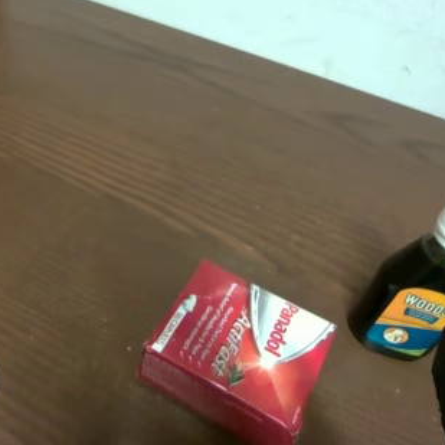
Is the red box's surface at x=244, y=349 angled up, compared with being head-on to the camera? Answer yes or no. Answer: yes
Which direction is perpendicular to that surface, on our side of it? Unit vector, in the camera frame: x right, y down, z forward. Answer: [0.19, -0.68, -0.71]
